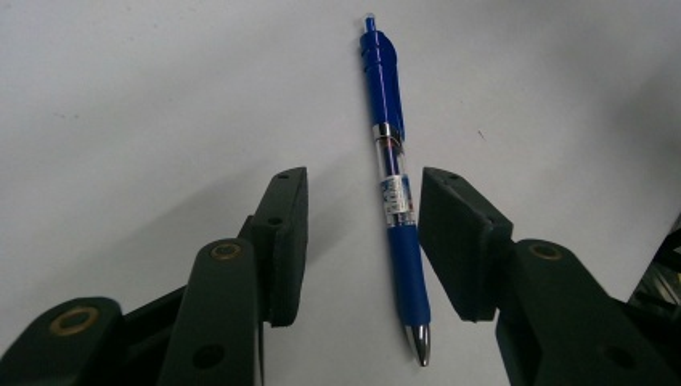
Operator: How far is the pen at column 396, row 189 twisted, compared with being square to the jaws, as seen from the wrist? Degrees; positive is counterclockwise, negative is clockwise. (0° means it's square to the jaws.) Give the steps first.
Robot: Ends: upper column 373, row 14; lower column 419, row 366
Axis, lower to upper (right, down, forward): x=-0.10, y=-0.98, z=0.16
Fingers: x=0.00, y=-0.30, z=0.95
Result: 7
